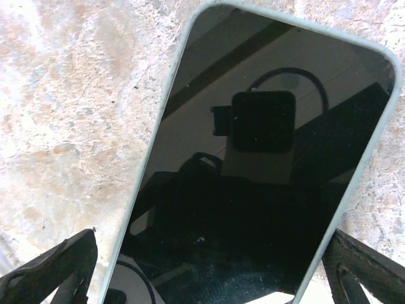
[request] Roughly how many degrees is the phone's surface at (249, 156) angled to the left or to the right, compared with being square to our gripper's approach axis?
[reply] Left by 12 degrees
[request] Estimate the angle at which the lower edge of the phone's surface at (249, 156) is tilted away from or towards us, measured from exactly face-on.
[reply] Away by 6 degrees
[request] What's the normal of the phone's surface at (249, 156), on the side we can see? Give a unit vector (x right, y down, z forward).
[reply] [-0.22, 0.10, -0.97]
